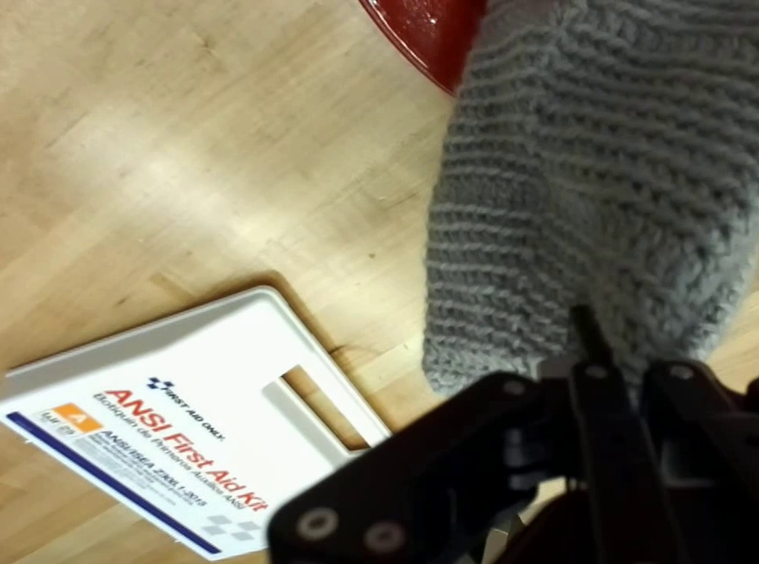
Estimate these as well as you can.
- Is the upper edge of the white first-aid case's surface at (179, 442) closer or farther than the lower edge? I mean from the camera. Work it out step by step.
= Normal (right, down, forward): [-0.08, 0.61, -0.79]
Result: closer
